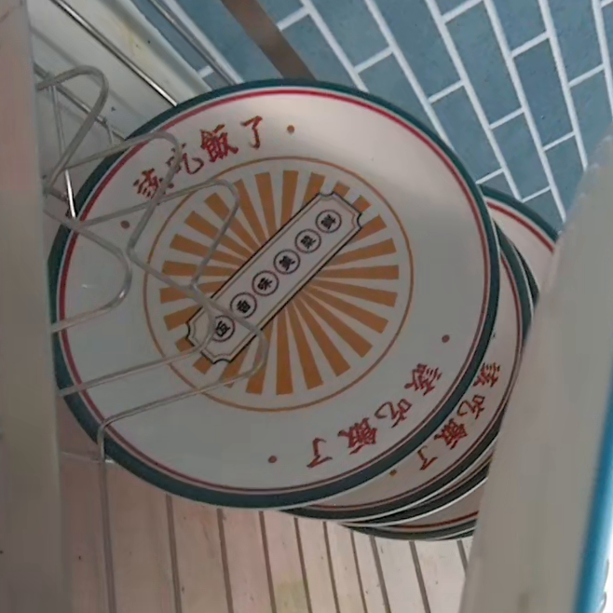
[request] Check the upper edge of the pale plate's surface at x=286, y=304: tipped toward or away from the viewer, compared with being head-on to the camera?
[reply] away
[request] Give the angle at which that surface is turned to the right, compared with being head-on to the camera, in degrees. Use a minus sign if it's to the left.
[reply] -13
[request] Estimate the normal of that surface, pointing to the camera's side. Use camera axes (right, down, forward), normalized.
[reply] x=-0.18, y=-0.47, z=-0.87
